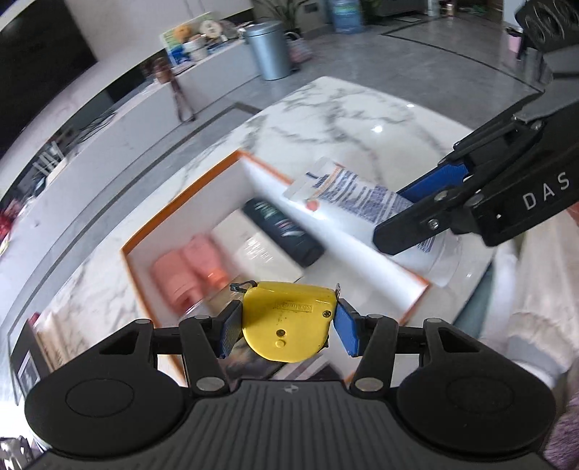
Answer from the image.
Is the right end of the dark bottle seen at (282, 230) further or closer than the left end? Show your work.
Ends: right (317, 261); left (248, 199)
Axis, left to right (right, down, forward): x=0.64, y=0.57, z=-0.52
Result: Closer.

